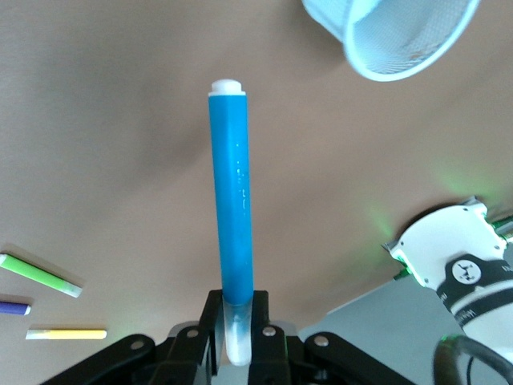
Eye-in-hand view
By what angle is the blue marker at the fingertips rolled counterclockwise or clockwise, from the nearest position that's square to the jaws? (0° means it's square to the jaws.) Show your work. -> Ends: lower (240,365); upper (227,79)
Axis, upper to lower (right, down, forward): x=0.02, y=0.95, z=0.30
Fingers: x=0.00, y=-0.11, z=0.99
Result: 0°
